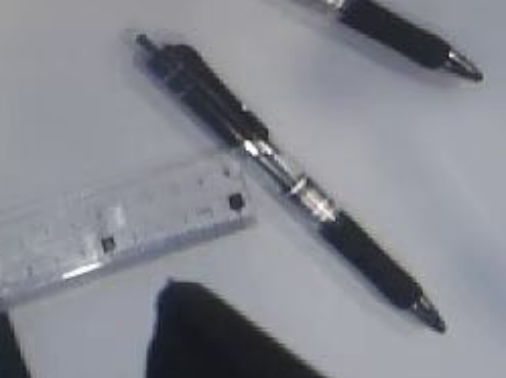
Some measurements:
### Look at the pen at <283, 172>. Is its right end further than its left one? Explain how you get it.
Ends: right <443, 330>; left <143, 33>
Axis, left to right (right, down, forward): [0.65, 0.70, 0.30]
Result: yes

